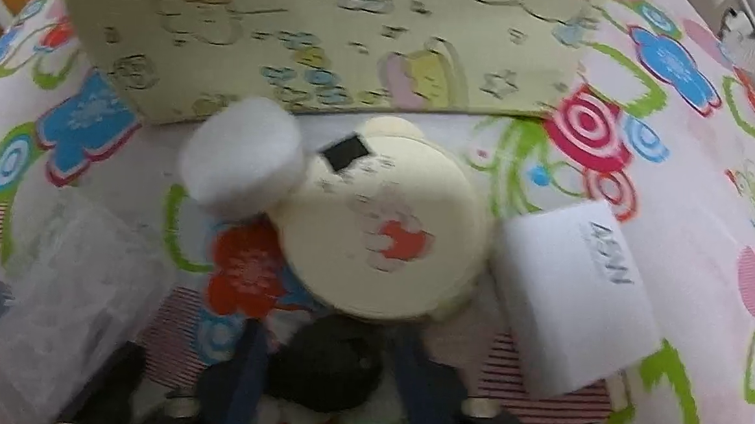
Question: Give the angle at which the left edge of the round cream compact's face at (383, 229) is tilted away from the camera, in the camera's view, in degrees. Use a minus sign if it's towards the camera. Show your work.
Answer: Normal (right, down, forward): (0.00, -0.47, -0.88)
Result: -1

